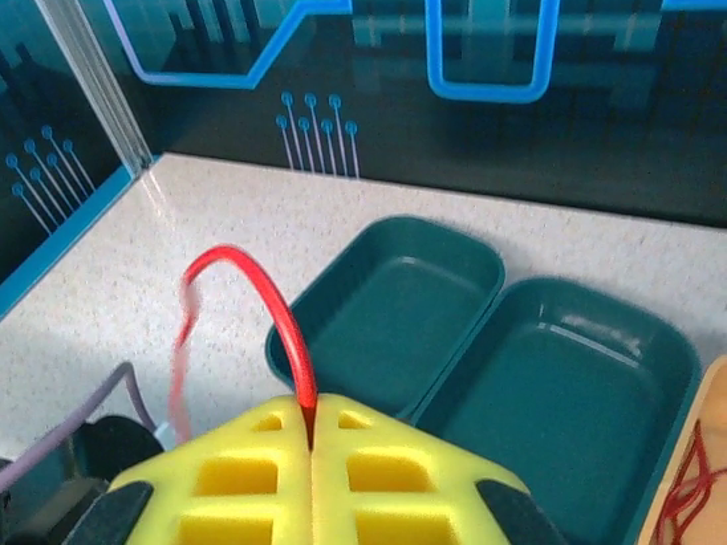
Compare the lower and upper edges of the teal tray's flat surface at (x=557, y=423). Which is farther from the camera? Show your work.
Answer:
Normal (right, down, forward): [-0.11, -0.65, -0.75]
Result: Upper
